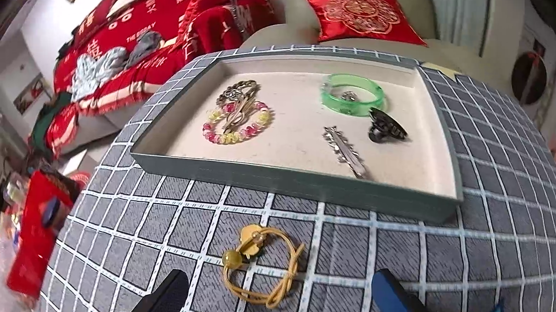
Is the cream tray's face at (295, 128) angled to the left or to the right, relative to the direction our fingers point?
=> to the left
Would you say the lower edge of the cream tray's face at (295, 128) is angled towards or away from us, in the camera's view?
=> towards us
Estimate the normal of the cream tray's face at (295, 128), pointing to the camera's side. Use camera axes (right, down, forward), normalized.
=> x=-0.15, y=-0.68, z=-0.72
